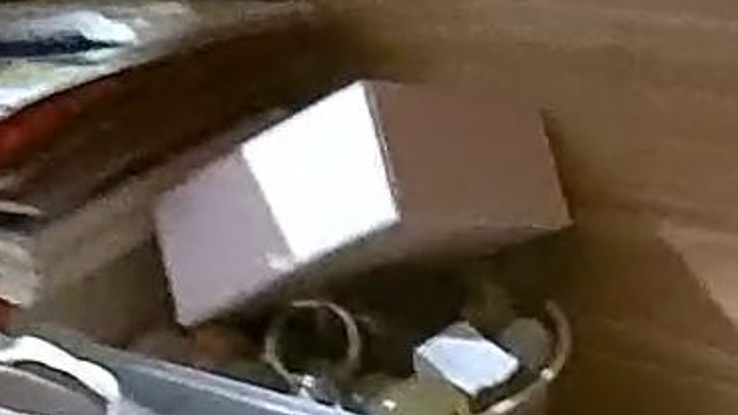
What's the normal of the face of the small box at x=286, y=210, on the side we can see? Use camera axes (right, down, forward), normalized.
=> x=-0.62, y=0.03, z=-0.78
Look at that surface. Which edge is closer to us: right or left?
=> Right
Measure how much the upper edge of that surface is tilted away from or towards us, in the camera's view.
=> Towards by 4 deg
